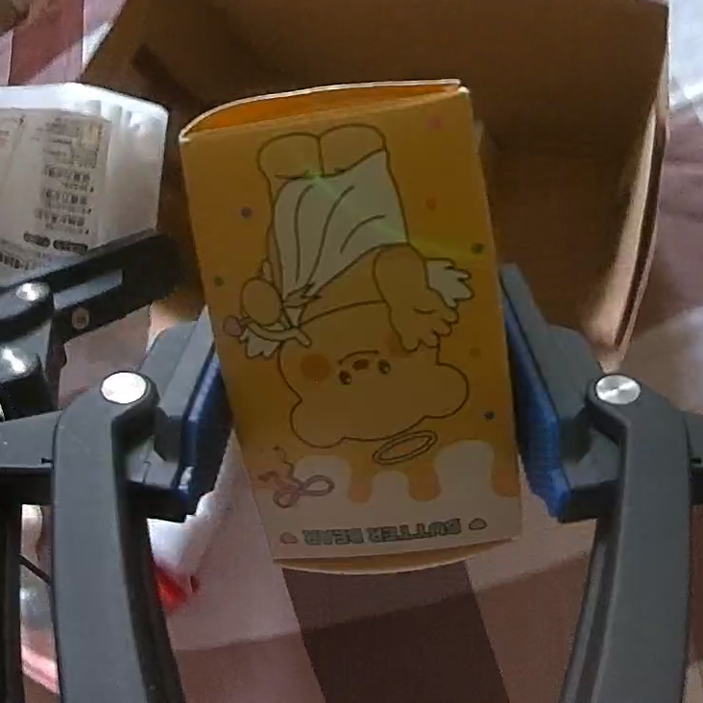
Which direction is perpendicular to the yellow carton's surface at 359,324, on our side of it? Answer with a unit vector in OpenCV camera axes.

[-0.06, 0.33, -0.94]

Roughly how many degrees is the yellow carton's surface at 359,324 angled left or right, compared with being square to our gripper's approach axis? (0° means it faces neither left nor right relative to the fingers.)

2° left.

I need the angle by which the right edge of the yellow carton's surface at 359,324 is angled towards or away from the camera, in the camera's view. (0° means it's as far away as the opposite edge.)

3° towards.

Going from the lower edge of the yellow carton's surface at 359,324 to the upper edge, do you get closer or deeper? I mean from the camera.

Closer.

